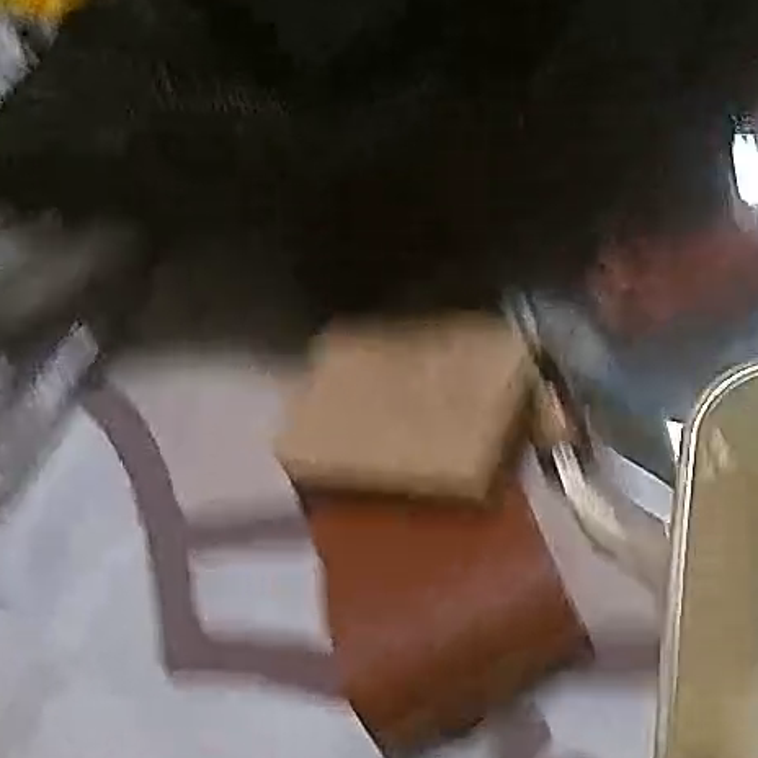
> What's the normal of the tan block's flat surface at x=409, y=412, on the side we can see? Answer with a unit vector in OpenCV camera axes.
x=-0.40, y=-0.63, z=-0.66
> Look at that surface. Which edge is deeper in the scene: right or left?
Left
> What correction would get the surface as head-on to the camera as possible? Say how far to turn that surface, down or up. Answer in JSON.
{"turn": "down", "degrees": 41}
